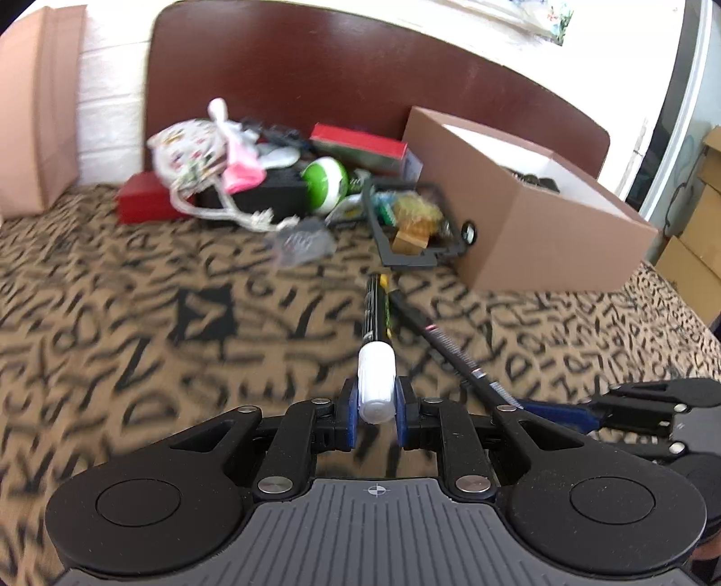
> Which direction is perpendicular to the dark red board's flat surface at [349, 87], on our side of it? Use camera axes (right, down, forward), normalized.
[0.27, 0.60, -0.76]
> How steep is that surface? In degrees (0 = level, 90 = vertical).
86°.
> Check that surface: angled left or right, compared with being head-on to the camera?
Right.
